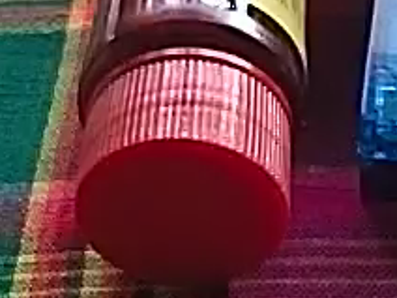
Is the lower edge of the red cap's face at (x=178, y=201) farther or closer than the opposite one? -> Farther.
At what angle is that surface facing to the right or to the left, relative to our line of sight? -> To the left by 6 deg.
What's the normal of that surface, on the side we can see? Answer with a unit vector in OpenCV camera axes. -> (-0.07, 0.66, -0.75)
